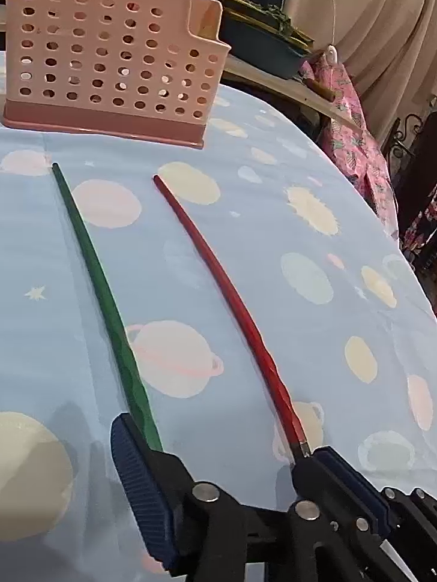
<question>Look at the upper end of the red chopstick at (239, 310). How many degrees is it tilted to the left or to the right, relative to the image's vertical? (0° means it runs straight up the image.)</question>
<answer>28 degrees left</answer>
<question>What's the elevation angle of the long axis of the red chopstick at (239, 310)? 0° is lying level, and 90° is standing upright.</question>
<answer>0 degrees</answer>
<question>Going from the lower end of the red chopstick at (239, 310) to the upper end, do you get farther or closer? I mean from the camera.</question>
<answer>Farther</answer>
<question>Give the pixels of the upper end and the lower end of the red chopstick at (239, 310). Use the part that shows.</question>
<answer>(154, 177) and (301, 454)</answer>
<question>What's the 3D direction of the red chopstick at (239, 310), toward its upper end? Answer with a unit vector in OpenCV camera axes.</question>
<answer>x=-0.45, y=-0.78, z=0.44</answer>
